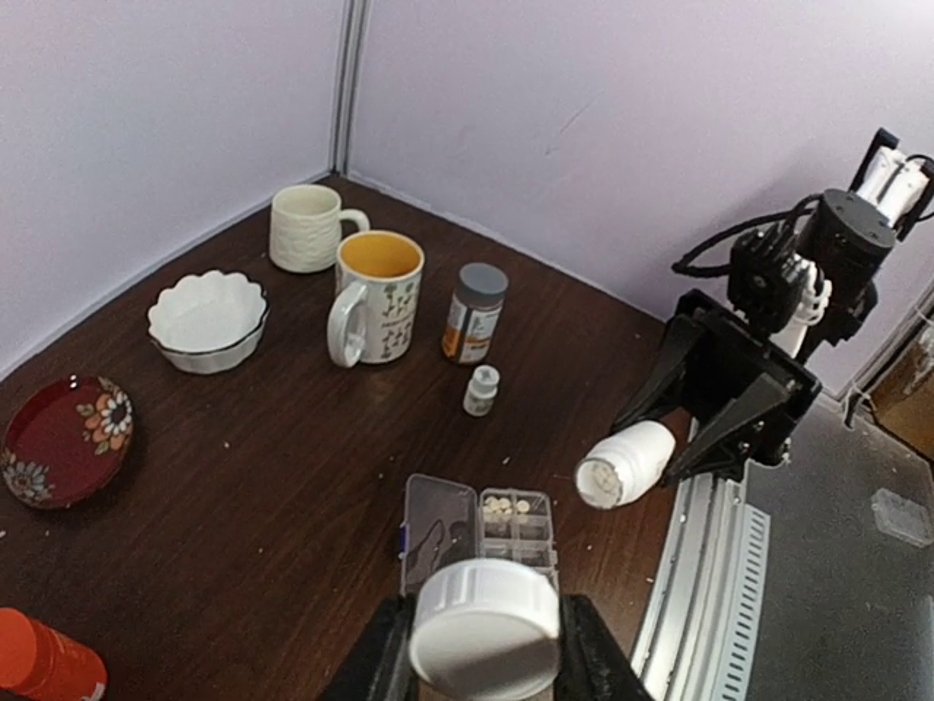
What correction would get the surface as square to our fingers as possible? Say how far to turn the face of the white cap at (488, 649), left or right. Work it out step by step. Normal (right, down, forward): [-0.06, 0.23, -0.97]
Fingers: [0.04, -0.38, 0.92]
Result: turn it right by 1 degree
